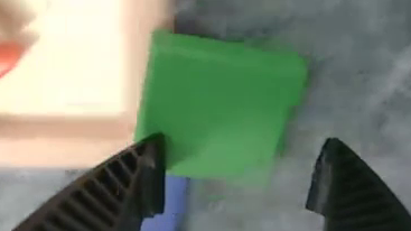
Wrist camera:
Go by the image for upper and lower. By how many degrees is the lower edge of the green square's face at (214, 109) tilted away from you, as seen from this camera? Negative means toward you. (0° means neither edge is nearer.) 34
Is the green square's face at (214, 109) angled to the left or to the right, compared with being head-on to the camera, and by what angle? 0°
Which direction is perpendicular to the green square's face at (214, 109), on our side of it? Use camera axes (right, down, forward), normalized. (-0.01, 0.56, -0.83)
